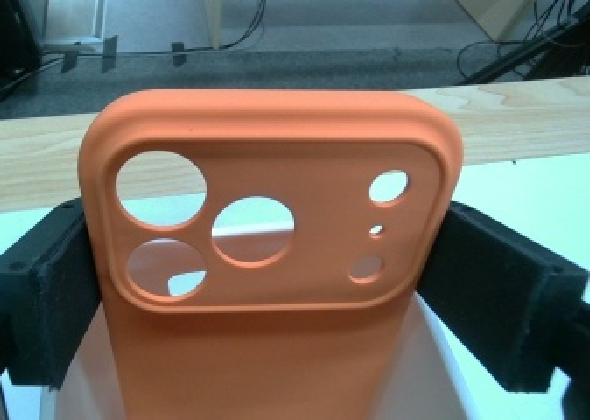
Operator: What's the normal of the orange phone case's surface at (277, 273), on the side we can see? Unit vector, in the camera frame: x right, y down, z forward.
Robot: (0.22, 0.43, -0.88)
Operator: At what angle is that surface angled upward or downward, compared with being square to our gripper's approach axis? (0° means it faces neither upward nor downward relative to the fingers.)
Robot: 8° down
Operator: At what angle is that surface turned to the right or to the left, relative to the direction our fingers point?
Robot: 2° right
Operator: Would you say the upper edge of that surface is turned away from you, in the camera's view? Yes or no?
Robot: no
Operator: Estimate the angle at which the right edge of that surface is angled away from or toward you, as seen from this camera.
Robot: 12° away
